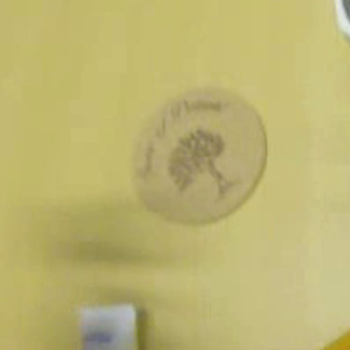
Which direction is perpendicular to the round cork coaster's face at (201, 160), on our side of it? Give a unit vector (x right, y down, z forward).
(-0.50, -0.27, -0.82)
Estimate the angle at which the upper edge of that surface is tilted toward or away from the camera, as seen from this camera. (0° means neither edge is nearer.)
20° away from the camera
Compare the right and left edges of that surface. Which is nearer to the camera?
The right edge
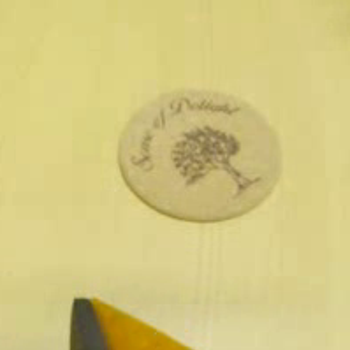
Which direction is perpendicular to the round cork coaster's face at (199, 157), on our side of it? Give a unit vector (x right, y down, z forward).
(0.09, -0.51, -0.85)
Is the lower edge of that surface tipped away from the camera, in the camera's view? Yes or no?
No
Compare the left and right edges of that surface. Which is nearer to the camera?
The left edge
